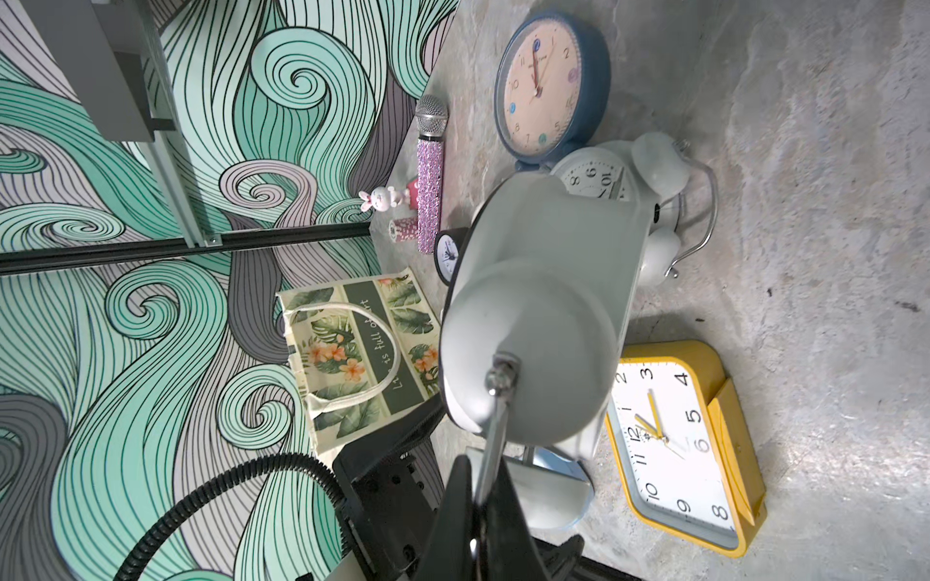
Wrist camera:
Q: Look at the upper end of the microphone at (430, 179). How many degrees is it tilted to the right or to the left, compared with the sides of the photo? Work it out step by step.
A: Ends: upper (432, 95); lower (428, 253)
Result: Right by 1 degree.
